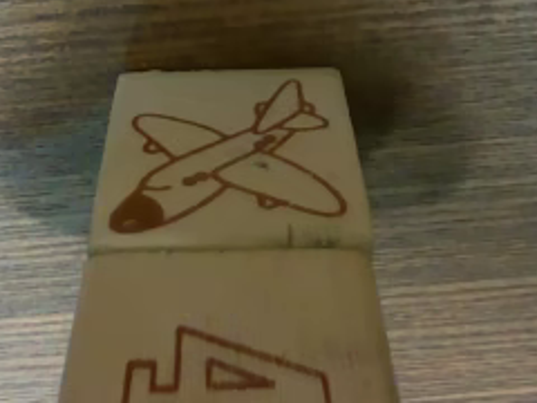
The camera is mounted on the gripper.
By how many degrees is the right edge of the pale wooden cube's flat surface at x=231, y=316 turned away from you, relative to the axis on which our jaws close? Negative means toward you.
1
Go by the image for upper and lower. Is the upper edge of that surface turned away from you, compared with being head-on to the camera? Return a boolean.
true
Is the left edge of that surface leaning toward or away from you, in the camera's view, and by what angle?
0 deg
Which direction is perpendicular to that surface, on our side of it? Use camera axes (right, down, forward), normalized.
x=0.03, y=-0.72, z=-0.69
